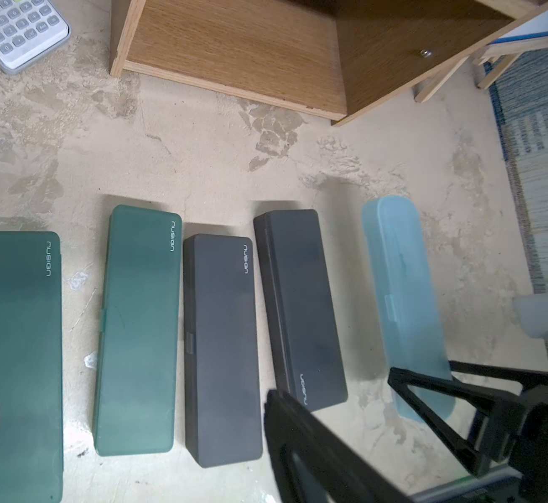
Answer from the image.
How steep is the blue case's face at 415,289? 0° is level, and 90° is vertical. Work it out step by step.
Normal (right, down, forward): [0.62, -0.16, -0.77]
Up: [0.67, -0.13, -0.73]
Result: 4°
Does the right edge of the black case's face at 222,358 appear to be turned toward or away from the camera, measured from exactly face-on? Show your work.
Normal (right, down, forward): [0.67, -0.13, -0.73]
Result: away
